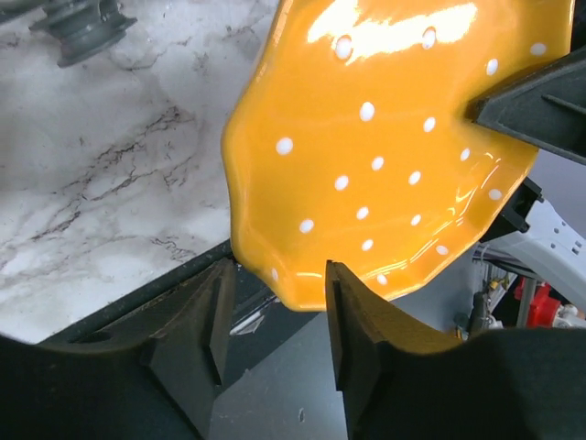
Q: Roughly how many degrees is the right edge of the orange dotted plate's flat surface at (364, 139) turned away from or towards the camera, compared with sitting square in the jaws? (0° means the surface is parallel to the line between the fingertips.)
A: 29 deg away.
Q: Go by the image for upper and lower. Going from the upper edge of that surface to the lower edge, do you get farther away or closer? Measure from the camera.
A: Farther away.
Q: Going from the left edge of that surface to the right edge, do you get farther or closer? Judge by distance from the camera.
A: Farther.
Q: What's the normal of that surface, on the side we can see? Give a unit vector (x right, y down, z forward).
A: (0.48, 0.47, -0.74)
